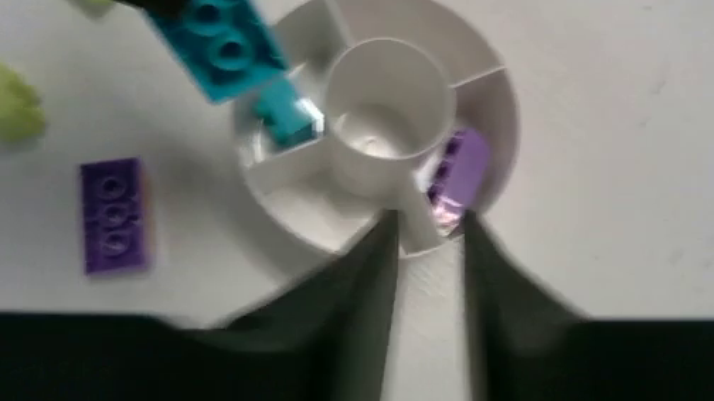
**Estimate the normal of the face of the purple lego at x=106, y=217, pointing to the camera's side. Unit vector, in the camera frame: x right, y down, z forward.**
[0.04, -0.19, -0.98]

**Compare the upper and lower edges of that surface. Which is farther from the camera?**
the upper edge

